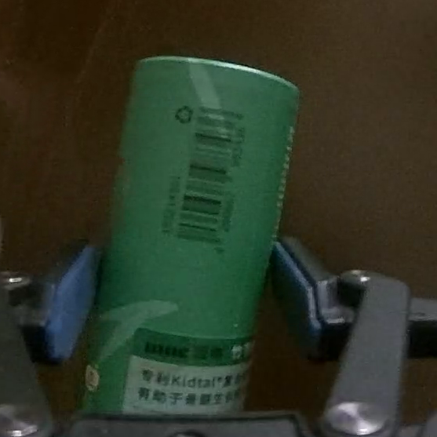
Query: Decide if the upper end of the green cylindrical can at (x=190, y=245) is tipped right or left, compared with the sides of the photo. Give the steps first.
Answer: Ends: upper (x=222, y=61); lower (x=157, y=428)
Result: right
